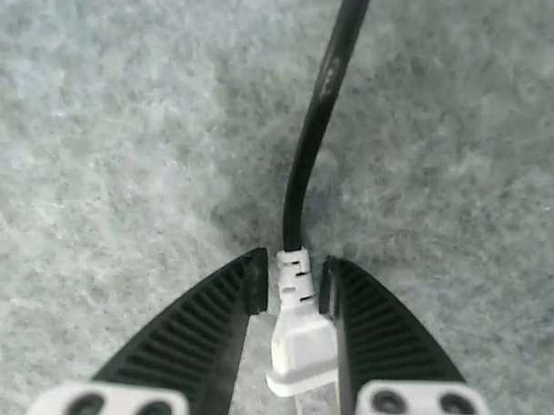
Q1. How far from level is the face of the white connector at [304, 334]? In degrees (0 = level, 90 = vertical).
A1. 21°.

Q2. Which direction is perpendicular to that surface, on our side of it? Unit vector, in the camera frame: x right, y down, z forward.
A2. [0.04, 0.00, -1.00]

